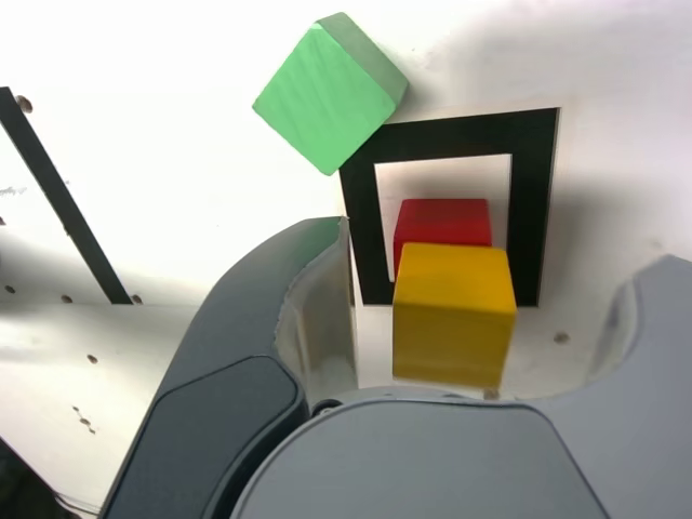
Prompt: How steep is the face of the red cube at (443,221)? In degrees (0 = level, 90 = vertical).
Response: 88°

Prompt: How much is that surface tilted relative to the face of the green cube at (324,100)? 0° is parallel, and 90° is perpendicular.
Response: 88°

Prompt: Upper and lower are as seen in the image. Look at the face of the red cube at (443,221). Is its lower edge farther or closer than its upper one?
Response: Closer

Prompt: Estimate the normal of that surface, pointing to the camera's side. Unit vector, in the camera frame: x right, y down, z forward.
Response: (-0.08, -0.84, -0.54)

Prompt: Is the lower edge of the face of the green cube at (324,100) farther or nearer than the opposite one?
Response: Farther

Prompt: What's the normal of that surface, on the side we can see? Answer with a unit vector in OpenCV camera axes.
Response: (-0.20, 0.57, -0.80)

